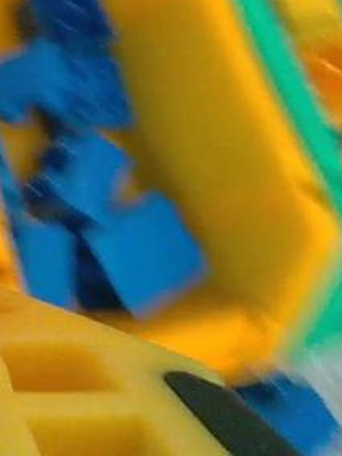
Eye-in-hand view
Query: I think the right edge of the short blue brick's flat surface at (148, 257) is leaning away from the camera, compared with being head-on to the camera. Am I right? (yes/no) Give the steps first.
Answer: Normal (right, down, forward): (0.60, -0.13, -0.79)
Result: Yes.
